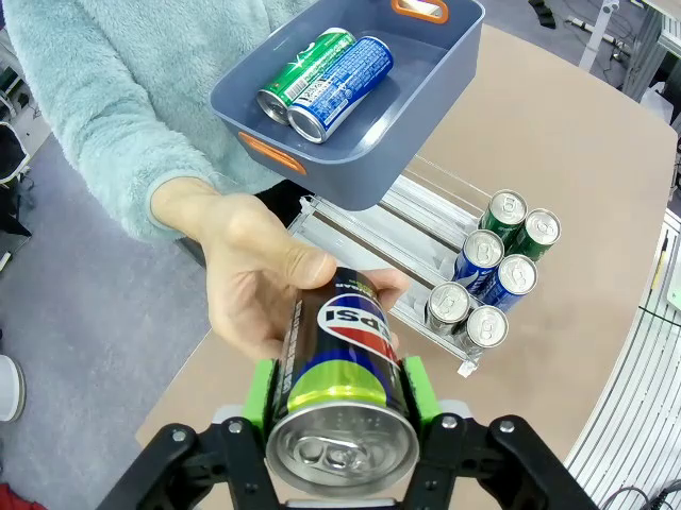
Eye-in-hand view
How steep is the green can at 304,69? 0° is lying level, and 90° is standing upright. 1°.
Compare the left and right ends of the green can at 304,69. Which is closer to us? Left.
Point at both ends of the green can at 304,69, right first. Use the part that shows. 346,29 and 263,111
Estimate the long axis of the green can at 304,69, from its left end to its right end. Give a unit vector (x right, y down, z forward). x=0.57, y=-0.79, z=0.20
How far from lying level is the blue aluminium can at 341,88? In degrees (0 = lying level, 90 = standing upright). 1°.
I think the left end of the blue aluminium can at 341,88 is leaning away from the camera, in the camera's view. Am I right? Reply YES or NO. NO
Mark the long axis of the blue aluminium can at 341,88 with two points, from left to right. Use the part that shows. 297,132 and 386,45
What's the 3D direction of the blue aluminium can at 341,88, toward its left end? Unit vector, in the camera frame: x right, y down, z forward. x=-0.60, y=0.77, z=-0.21
